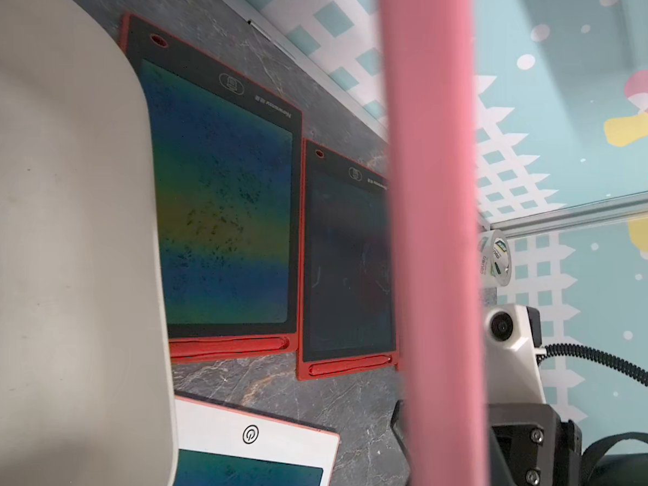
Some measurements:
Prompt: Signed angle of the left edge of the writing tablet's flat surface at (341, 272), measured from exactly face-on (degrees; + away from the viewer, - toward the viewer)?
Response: -47

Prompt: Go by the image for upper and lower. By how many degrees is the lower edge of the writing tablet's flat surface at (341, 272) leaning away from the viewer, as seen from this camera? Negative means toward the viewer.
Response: -10

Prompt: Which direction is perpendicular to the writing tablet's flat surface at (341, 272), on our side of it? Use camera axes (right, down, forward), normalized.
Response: x=0.70, y=-0.16, z=-0.70

